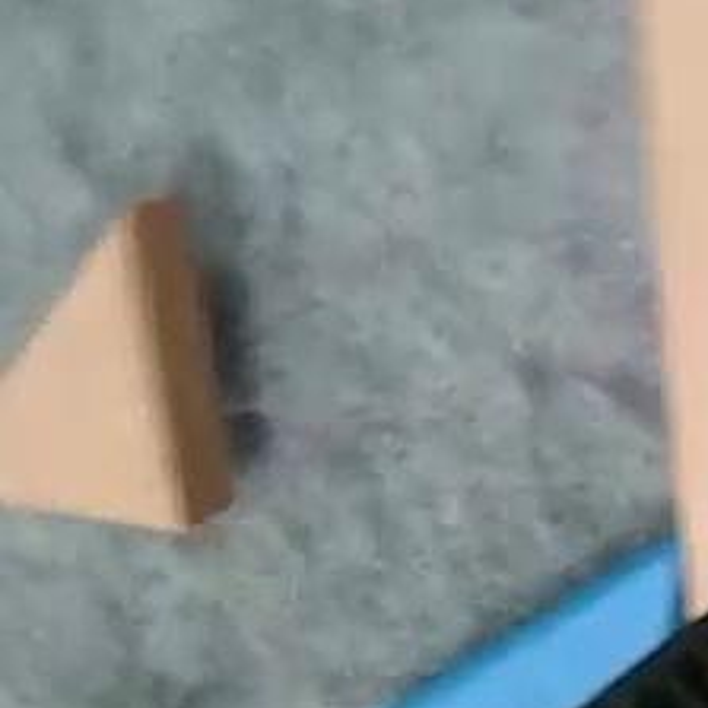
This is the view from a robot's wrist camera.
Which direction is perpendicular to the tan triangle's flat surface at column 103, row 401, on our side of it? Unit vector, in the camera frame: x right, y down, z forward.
[-0.60, 0.30, -0.74]
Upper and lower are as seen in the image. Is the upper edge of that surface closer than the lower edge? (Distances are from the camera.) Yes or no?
Yes
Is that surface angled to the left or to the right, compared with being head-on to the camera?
Left
